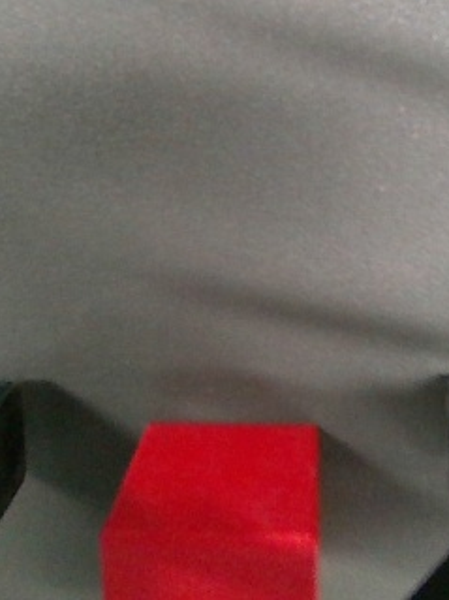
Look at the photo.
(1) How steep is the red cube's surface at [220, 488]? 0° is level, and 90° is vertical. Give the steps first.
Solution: Normal (right, down, forward): (0.00, -0.92, -0.39)
Up: (-0.09, 0.33, -0.94)
Result: 86 degrees.
